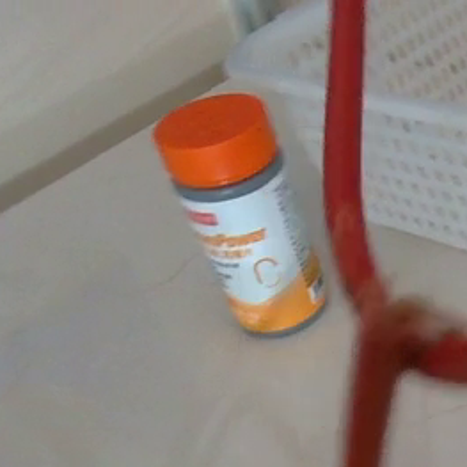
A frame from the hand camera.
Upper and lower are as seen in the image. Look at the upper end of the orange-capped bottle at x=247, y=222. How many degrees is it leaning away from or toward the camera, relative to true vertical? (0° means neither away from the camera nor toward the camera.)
3° away from the camera.

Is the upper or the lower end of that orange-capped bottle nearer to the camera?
The upper end.

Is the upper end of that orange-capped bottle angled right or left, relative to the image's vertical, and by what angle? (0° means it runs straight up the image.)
23° left.

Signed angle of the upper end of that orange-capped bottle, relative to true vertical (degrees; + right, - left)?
-1

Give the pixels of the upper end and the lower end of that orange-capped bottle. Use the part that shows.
x=195, y=100 and x=294, y=331

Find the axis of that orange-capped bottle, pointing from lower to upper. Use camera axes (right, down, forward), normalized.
[-0.34, -0.82, -0.46]

